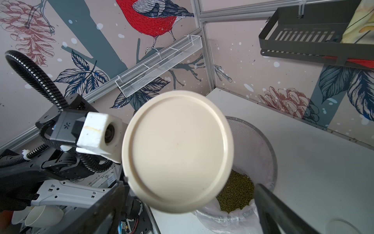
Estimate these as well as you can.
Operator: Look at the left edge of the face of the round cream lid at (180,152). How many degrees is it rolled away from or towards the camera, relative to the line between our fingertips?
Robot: away from the camera by 3°
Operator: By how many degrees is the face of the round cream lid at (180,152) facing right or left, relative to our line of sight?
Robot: left by 6°
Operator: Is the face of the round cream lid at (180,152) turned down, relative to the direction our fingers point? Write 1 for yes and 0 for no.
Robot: 0
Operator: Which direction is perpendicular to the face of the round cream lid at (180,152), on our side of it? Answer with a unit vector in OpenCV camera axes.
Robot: [-0.06, -0.21, -0.98]
